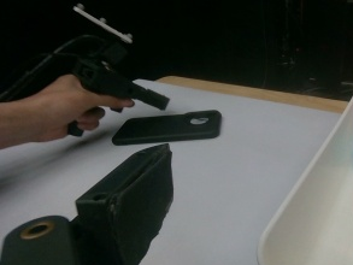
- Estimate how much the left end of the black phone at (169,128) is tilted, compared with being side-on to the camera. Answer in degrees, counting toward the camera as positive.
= -19
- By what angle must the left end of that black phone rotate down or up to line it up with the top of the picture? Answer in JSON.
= {"turn": "up", "degrees": 5}
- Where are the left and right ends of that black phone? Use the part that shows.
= (111,133) and (222,124)
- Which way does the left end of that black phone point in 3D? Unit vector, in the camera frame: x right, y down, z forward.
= [-0.95, 0.09, 0.29]
